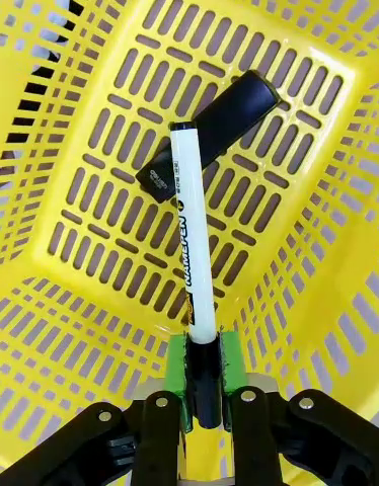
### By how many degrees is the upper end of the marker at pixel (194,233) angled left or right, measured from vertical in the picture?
Left by 6 degrees

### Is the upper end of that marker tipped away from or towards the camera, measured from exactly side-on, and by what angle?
Towards by 16 degrees

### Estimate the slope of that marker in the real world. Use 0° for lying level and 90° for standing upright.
1 degree

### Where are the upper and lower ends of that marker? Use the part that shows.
(183,122) and (204,343)

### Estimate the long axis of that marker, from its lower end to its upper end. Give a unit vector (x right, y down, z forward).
x=-0.10, y=-0.96, z=-0.28

